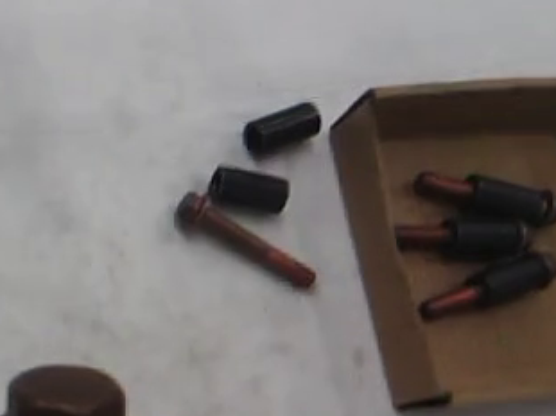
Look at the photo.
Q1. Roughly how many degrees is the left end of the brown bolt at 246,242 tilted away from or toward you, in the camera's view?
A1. 16 degrees toward

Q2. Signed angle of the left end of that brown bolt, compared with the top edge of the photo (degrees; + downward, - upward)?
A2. -31

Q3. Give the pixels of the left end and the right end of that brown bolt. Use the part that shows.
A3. 179,203 and 314,283

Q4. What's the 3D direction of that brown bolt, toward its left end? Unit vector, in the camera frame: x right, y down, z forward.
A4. [-0.81, -0.51, -0.28]

